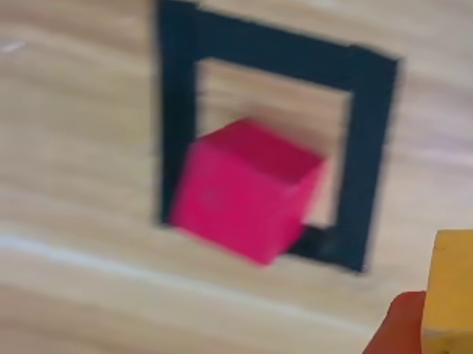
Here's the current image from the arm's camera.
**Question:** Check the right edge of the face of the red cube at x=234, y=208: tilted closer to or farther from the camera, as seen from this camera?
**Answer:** Closer.

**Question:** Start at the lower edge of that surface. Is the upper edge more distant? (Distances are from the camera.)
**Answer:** No.

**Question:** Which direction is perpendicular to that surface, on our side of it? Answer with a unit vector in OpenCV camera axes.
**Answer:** (-0.44, 0.31, -0.85)

